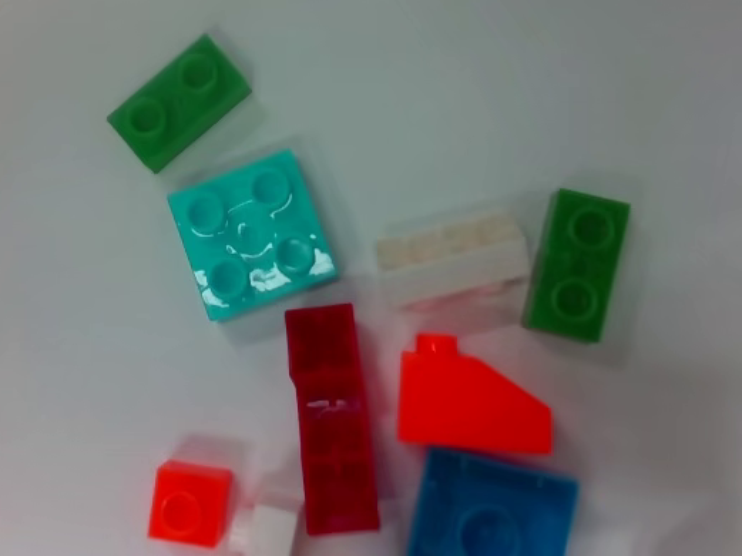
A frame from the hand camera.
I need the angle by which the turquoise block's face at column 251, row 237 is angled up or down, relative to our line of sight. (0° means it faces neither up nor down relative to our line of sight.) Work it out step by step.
Normal (right, down, forward): (0.01, -0.08, -1.00)
Result: 7 degrees up
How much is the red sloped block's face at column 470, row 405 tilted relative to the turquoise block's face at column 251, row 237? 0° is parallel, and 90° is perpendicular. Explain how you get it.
Normal (right, down, forward): (0.01, -0.02, -1.00)
Other normal: (0.01, -0.08, -1.00)
Result: 3 degrees
